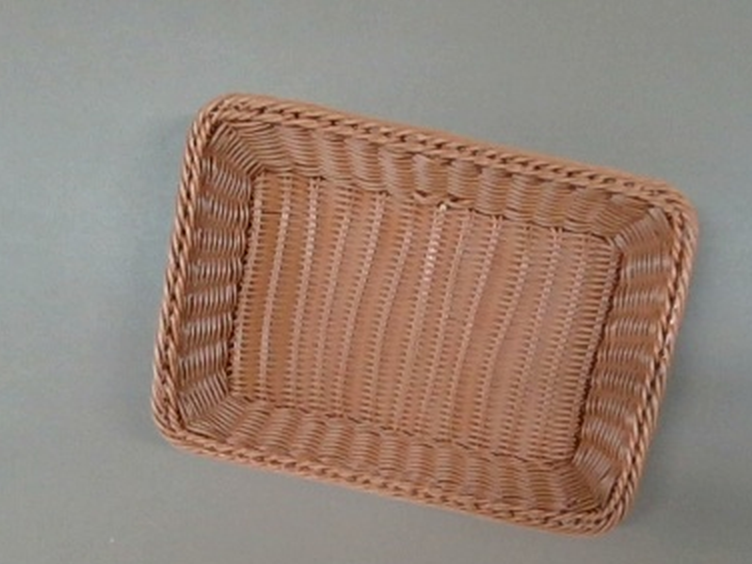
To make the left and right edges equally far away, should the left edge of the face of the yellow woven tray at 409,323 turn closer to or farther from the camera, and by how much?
turn it 3 deg closer to the camera
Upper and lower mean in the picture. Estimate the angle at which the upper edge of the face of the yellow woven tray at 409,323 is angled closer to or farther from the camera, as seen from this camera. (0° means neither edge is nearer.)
3 deg closer to the camera
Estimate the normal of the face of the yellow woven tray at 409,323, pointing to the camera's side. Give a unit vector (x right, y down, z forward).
[-0.09, -0.01, -1.00]
